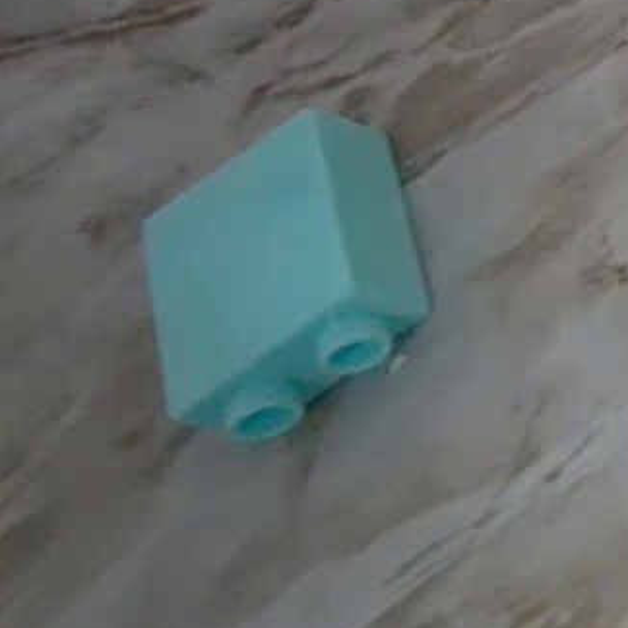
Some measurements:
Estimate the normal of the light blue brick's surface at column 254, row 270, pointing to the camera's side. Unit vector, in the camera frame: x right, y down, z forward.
(-0.73, -0.26, -0.63)
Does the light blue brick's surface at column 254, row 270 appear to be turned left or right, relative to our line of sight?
left
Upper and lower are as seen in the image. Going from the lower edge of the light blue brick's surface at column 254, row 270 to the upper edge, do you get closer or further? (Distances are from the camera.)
further
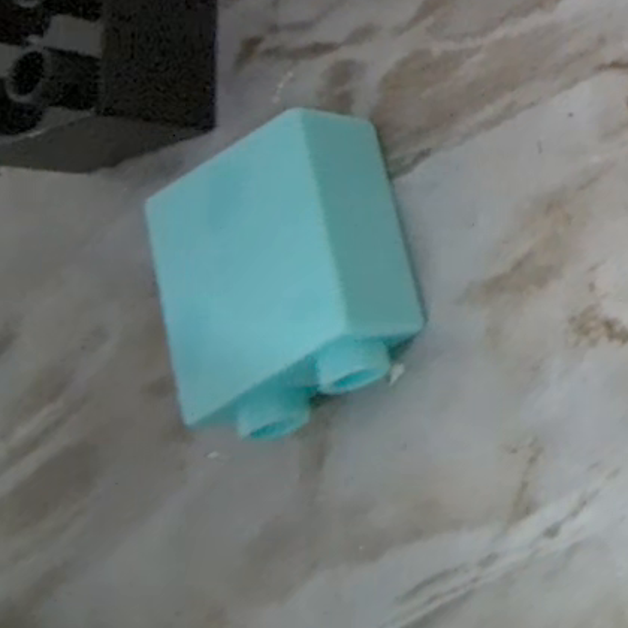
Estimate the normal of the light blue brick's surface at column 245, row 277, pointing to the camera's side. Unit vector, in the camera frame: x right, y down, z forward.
(-0.75, -0.05, -0.66)
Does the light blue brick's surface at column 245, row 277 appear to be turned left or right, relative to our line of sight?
left
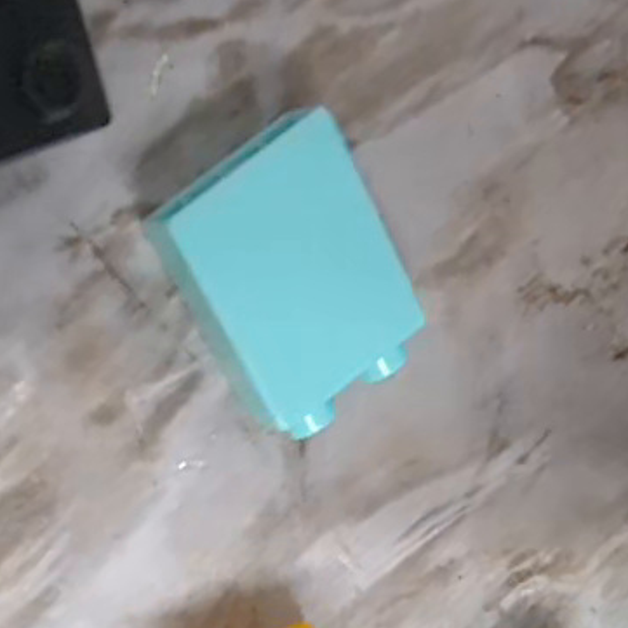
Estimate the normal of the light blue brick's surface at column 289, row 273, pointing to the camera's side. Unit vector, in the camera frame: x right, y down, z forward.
(0.39, 0.08, -0.92)
